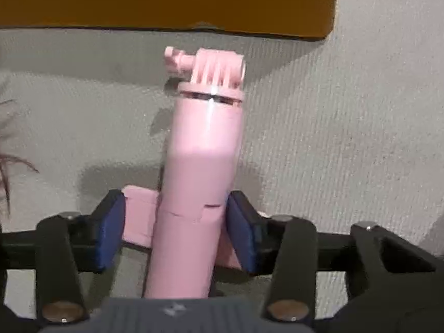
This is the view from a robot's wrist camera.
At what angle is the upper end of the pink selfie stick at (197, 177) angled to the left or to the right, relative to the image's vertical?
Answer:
To the right by 10°.
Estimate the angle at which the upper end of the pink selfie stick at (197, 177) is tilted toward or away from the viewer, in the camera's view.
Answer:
Toward the viewer by 7°.
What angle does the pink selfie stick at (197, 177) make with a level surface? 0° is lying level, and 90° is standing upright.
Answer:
16°.
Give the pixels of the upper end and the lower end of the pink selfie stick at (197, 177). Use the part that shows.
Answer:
(219, 49) and (172, 303)
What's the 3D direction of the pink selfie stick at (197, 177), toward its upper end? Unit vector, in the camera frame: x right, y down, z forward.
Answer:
[0.18, -0.98, -0.07]
